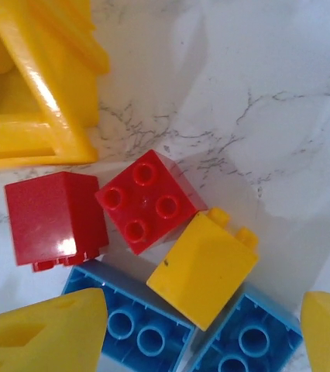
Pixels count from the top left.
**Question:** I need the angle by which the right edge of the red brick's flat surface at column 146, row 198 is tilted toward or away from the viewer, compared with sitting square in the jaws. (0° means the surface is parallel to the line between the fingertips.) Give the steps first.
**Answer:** Normal (right, down, forward): x=-0.23, y=0.01, z=-0.97
Line between the fingertips: x=0.99, y=0.00, z=-0.13
Result: Toward the viewer by 5 deg.

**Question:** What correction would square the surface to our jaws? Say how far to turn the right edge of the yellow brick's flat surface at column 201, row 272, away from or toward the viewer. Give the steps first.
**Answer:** Normal (right, down, forward): x=-0.24, y=-0.05, z=-0.97
Line between the fingertips: x=0.99, y=0.00, z=-0.13
Result: Turn it away from the viewer by 7 deg.

